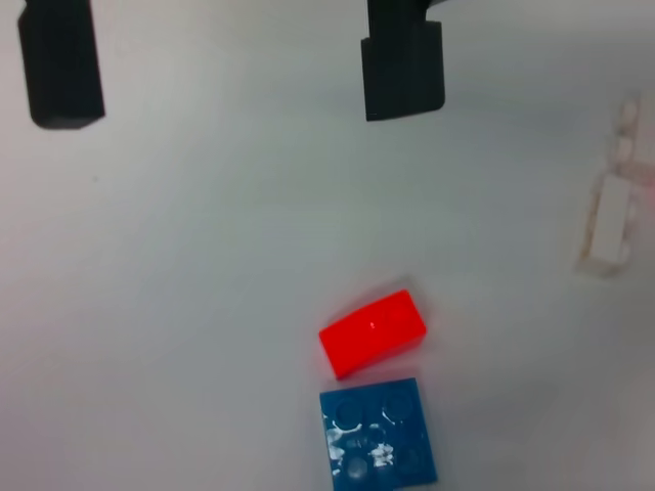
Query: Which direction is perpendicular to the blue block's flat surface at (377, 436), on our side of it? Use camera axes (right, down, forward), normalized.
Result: [0.00, -0.36, -0.93]
